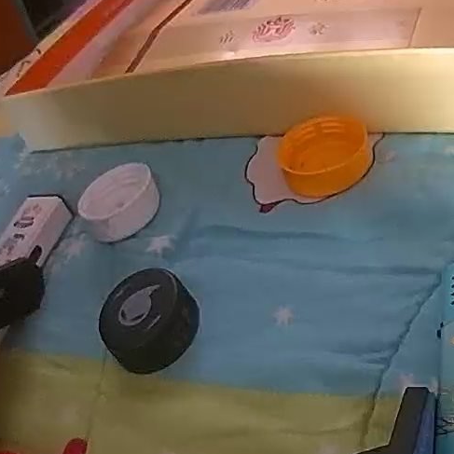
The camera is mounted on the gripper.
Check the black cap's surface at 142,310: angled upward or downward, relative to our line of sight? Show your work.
Normal (right, down, forward): x=-0.38, y=-0.65, z=-0.66
Result: Up.

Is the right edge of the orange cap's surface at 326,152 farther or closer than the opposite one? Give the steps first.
Normal (right, down, forward): x=-0.48, y=-0.50, z=-0.72
Result: Closer.

